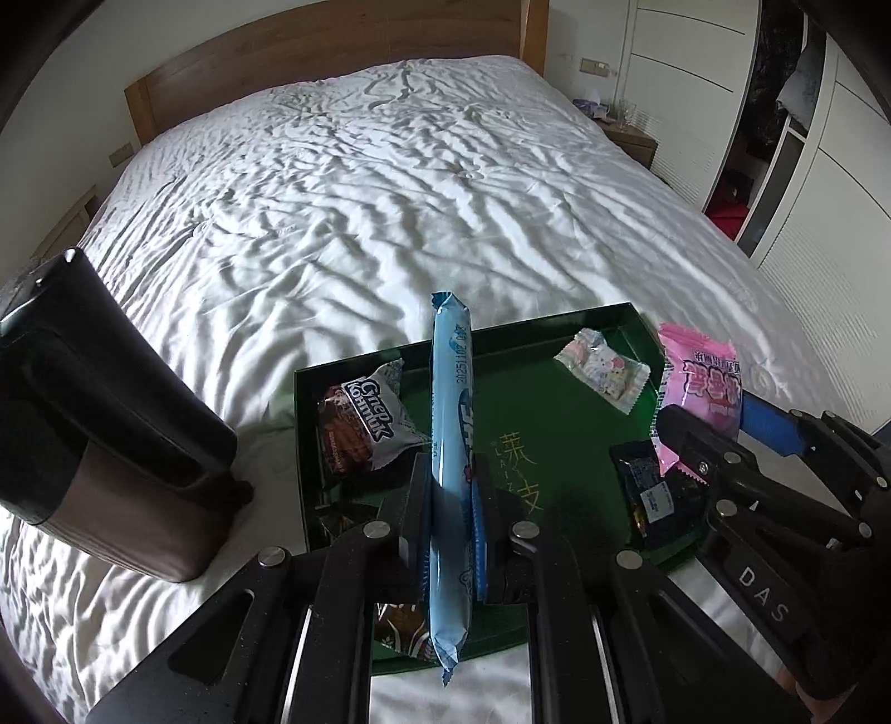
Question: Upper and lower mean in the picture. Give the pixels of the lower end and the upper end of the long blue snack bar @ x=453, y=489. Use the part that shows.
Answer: x=450, y=683 and x=455, y=291

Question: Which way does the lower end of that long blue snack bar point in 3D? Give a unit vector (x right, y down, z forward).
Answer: [-0.02, 0.91, -0.41]

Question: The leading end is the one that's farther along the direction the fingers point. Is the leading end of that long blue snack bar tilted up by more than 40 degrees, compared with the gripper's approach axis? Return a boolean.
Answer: True

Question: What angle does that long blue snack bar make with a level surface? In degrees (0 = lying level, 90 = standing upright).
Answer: 11 degrees.

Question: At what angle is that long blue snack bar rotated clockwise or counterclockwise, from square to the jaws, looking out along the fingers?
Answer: Clockwise by 1 degree.

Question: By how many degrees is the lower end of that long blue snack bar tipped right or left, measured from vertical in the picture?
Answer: Left by 1 degree.

